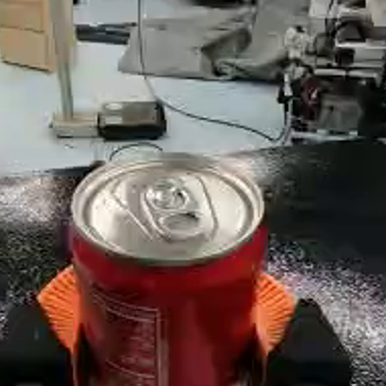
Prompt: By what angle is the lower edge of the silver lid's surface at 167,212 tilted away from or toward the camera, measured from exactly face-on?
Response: toward the camera by 50 degrees

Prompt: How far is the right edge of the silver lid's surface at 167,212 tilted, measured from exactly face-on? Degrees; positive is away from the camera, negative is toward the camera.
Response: 2

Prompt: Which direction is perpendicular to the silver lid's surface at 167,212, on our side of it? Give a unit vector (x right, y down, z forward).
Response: x=0.06, y=-0.79, z=-0.61

